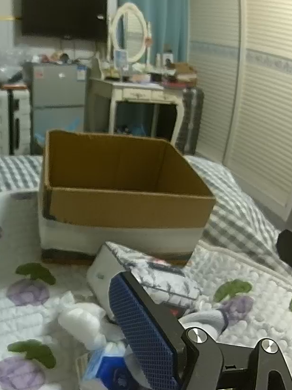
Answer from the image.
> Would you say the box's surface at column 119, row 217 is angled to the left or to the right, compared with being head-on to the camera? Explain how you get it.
Normal (right, down, forward): (0.31, 0.52, -0.80)
Result: Right.
